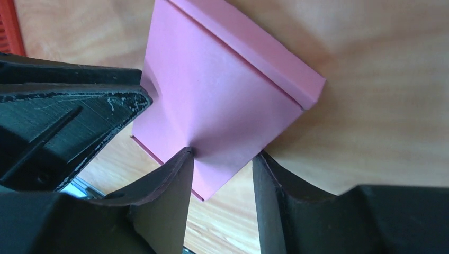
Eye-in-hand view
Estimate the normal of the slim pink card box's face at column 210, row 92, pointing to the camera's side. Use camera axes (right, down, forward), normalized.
[-0.51, 0.50, -0.70]

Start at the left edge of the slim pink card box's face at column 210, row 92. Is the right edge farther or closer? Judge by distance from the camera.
closer

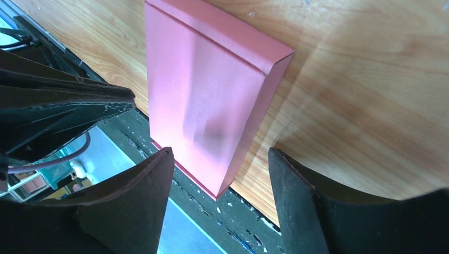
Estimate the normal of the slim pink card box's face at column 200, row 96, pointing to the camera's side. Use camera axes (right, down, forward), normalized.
[-0.63, 0.48, -0.61]

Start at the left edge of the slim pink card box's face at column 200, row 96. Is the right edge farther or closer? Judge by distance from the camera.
closer

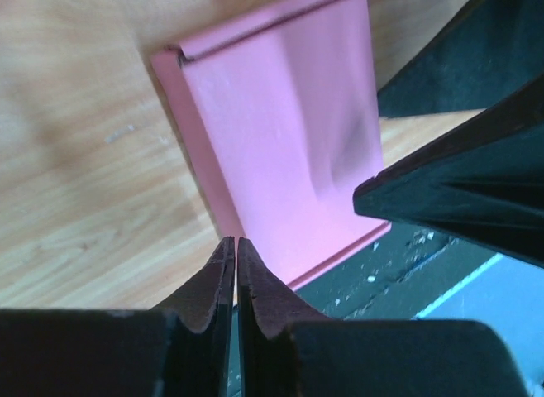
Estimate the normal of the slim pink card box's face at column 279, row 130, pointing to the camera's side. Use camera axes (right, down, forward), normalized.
[0.51, 0.36, -0.78]

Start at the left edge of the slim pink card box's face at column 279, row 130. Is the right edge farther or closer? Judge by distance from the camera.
farther

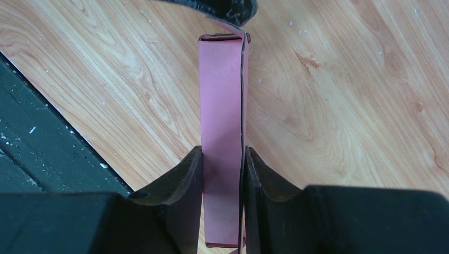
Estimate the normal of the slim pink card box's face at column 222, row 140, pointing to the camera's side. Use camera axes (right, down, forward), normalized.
[-0.10, 0.27, -0.96]

